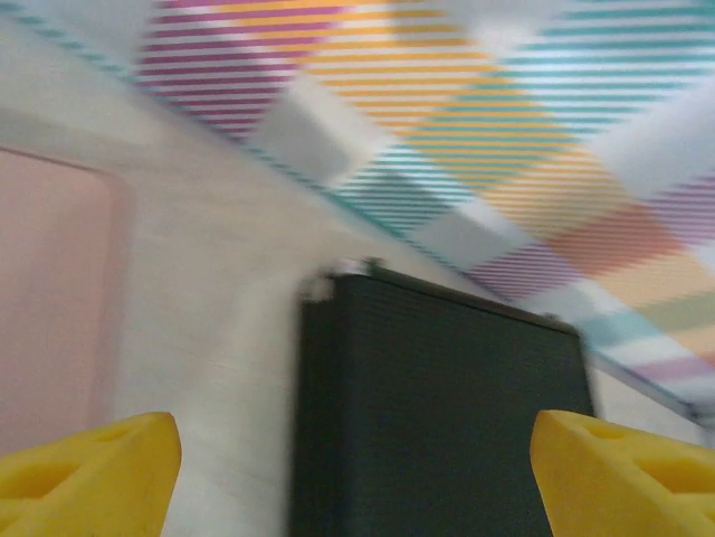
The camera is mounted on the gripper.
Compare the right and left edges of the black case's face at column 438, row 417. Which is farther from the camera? right
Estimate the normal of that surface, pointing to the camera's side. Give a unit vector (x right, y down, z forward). [0.58, -0.31, -0.75]
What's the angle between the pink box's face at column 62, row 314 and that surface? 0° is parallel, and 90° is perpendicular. 2°
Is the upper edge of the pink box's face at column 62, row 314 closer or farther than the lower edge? farther
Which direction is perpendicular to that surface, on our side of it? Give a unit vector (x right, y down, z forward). [0.60, -0.28, -0.75]
